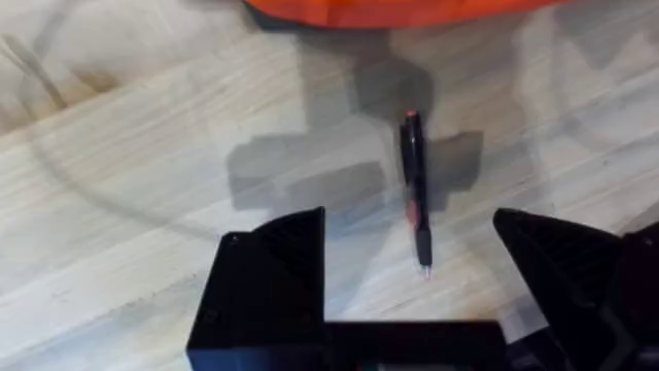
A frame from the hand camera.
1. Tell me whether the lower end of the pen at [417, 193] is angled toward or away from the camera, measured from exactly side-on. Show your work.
Ends: lower [427, 276]; upper [408, 111]
Axis, upper to lower (right, down, forward): [0.20, 0.88, 0.42]
Result: Away.
